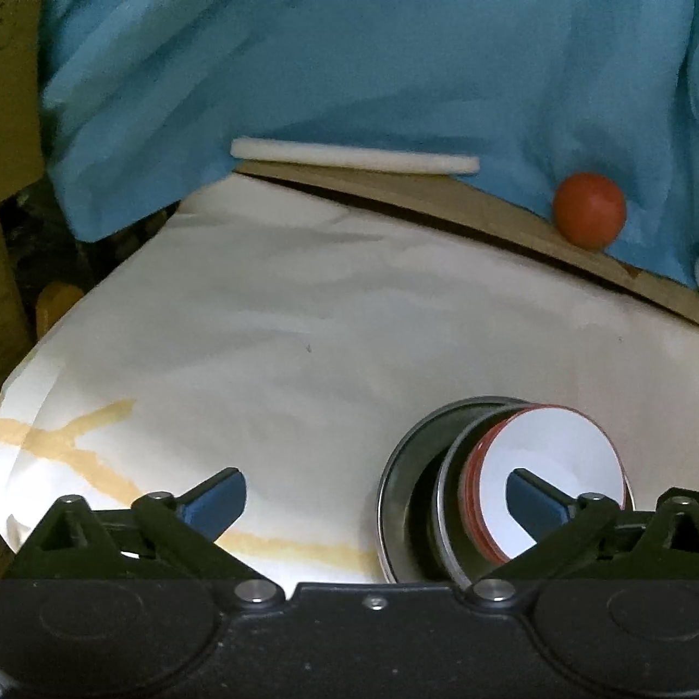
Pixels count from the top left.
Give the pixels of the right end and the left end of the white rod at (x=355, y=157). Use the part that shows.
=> (x=478, y=174) and (x=230, y=153)
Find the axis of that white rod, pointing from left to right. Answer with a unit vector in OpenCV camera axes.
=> x=1.00, y=0.06, z=0.06
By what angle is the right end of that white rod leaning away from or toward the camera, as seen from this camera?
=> away by 2 degrees
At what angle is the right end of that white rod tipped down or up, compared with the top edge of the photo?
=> down by 5 degrees
